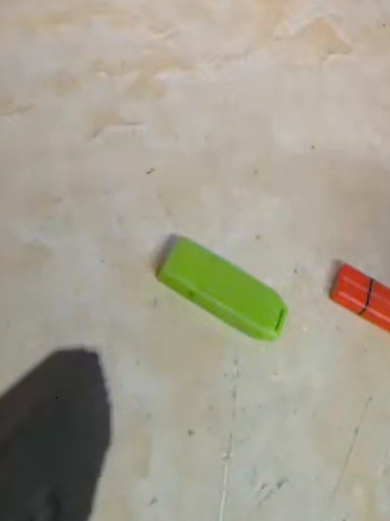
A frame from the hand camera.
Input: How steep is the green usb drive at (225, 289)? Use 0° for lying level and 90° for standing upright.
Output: 2°.
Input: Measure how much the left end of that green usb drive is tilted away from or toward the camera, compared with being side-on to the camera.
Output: 9° toward.
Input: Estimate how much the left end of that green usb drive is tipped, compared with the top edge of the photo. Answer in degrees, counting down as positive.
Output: -32
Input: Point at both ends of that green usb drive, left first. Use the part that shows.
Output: (166, 252) and (283, 326)
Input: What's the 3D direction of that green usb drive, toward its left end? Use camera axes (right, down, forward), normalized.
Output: [-0.84, -0.52, -0.11]
